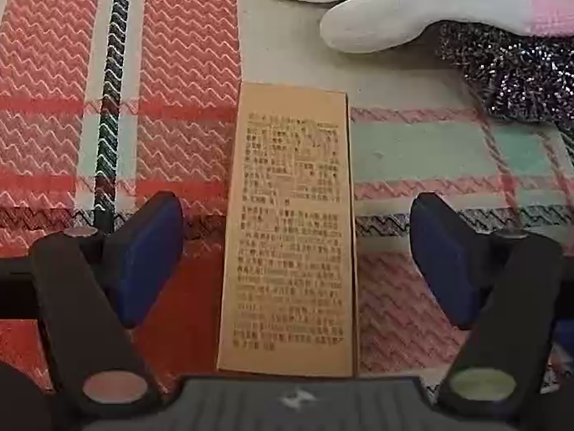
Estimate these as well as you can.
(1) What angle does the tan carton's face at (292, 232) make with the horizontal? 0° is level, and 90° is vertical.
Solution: 5 degrees.
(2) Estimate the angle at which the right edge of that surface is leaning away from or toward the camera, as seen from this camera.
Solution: Away from the camera by 6 degrees.
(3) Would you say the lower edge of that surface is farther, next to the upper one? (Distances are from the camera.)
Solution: No.
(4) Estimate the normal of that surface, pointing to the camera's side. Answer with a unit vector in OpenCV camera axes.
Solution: (0.09, -0.40, -0.91)
